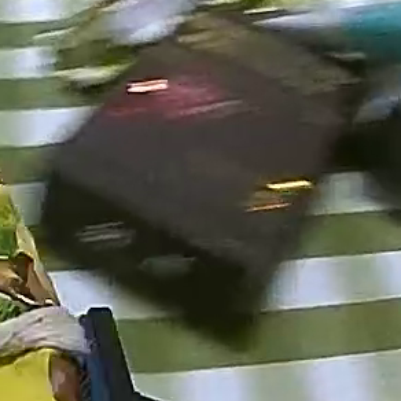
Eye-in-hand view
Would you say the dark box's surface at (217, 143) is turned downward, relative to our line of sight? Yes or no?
no
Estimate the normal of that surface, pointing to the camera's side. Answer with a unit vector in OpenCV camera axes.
x=0.17, y=-0.69, z=-0.70
